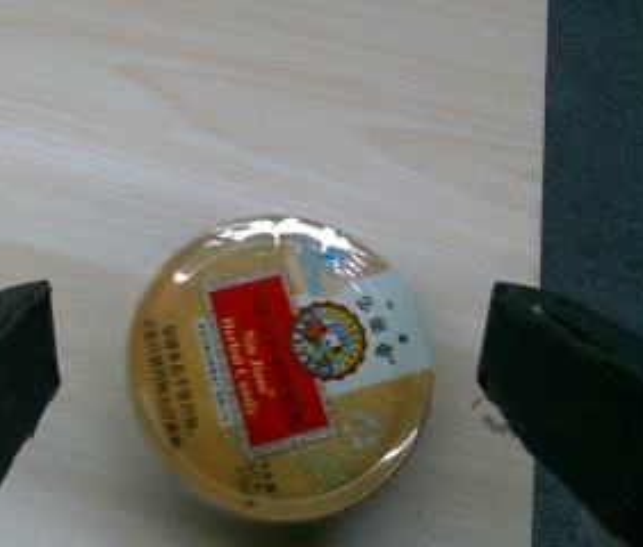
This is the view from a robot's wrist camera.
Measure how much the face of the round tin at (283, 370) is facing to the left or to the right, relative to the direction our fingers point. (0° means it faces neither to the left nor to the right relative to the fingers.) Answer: To the right by 1°.
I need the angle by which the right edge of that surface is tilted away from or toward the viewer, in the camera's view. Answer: Away from the viewer by 8°.
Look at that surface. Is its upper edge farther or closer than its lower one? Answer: Farther.
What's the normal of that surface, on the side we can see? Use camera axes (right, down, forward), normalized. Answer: x=0.20, y=-0.34, z=-0.92
